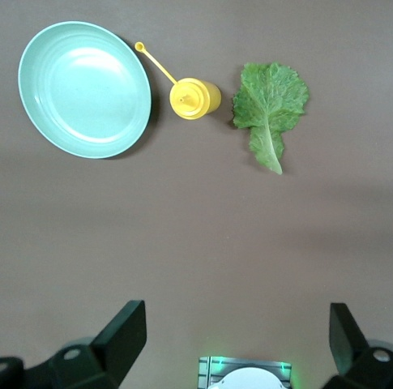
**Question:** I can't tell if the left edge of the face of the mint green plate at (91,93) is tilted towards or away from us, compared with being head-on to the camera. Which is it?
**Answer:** away

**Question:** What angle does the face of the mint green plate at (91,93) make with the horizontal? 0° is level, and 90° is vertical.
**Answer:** 1°

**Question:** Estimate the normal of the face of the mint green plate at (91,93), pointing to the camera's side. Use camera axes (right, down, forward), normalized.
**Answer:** x=-0.18, y=0.30, z=-0.94

